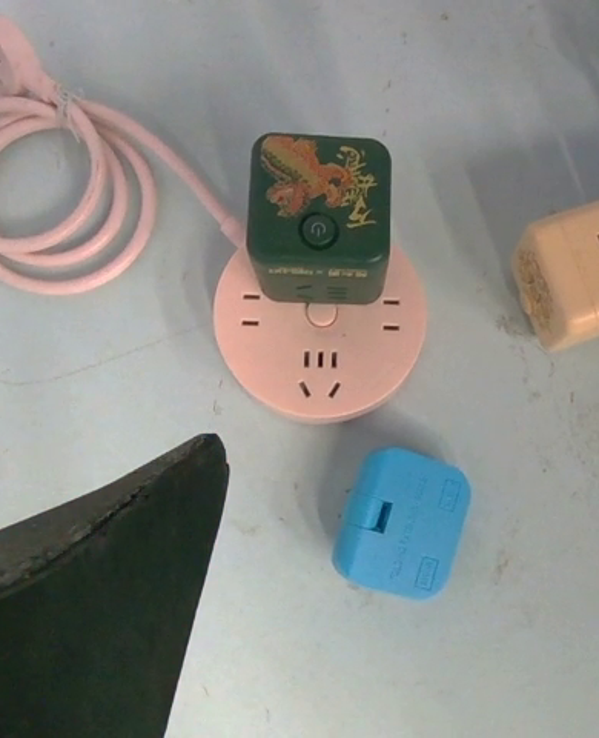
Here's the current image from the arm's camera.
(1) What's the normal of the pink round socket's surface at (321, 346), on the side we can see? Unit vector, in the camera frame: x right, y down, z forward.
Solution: (-0.04, -0.17, -0.98)
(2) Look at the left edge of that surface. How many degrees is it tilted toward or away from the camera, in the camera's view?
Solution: 0 degrees
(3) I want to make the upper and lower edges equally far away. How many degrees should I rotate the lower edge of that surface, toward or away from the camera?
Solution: Turn it 12 degrees away from the camera
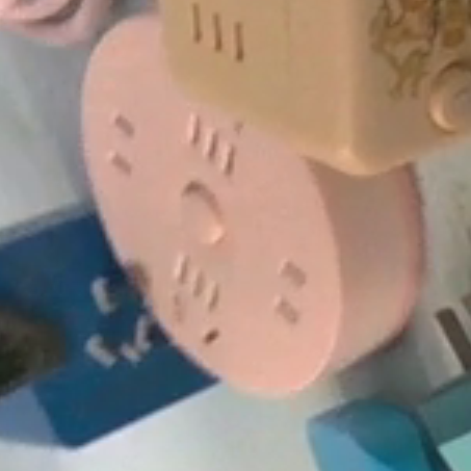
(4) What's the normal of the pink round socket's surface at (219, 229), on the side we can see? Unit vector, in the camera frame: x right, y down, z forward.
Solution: (-0.78, 0.33, -0.53)
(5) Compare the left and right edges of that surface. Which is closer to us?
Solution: The right edge
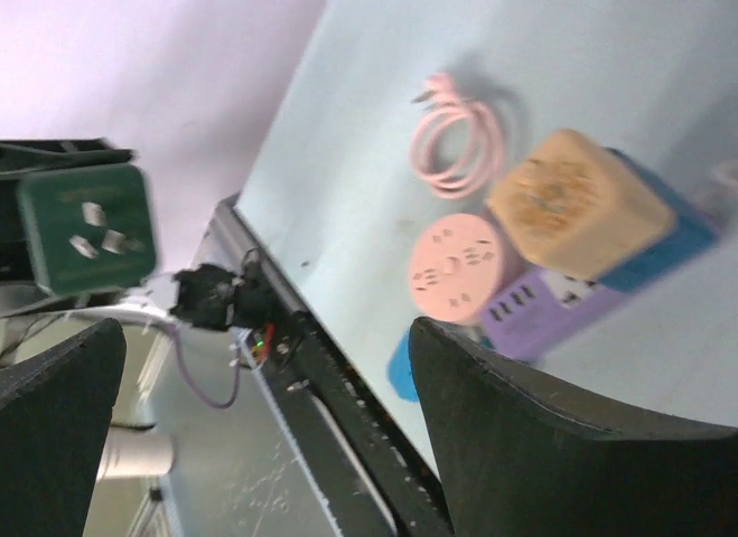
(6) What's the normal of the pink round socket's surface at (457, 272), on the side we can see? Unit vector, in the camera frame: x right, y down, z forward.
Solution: (-0.71, -0.19, -0.68)
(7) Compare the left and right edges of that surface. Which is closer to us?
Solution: The right edge
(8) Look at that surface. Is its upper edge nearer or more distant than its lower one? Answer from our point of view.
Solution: More distant
